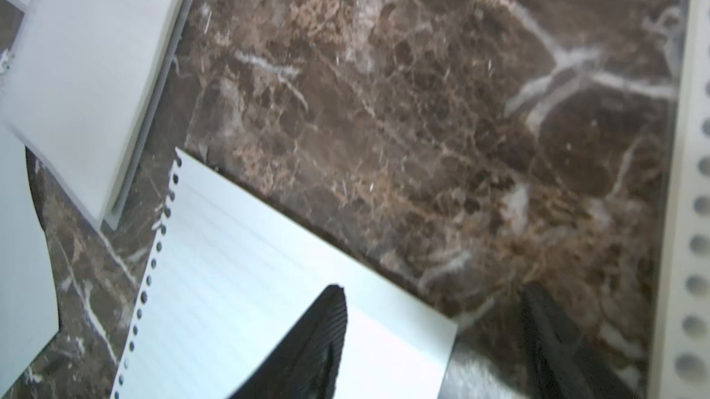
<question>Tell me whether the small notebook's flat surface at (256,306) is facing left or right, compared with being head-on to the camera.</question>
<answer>Left</answer>
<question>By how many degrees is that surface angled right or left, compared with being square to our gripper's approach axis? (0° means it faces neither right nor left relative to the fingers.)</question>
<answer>Left by 25 deg</answer>
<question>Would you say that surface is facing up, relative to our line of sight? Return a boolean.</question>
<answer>False</answer>
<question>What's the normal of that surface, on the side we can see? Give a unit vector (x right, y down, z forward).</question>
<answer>(-0.59, 0.10, -0.80)</answer>
